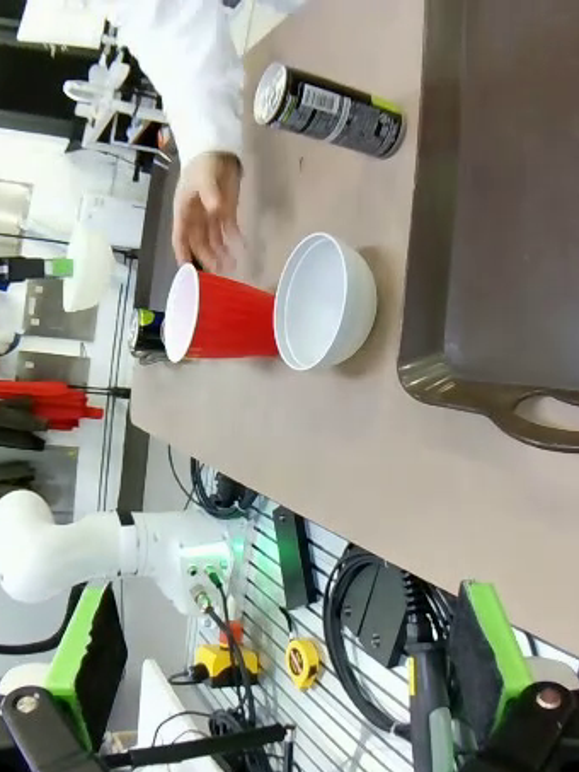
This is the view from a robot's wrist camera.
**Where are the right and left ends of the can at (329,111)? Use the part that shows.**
(402,136) and (256,90)

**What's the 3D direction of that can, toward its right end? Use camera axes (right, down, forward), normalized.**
(0.88, 0.07, 0.47)

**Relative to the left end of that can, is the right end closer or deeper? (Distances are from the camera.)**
deeper

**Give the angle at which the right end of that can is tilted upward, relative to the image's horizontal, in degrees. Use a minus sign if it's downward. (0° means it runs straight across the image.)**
-18

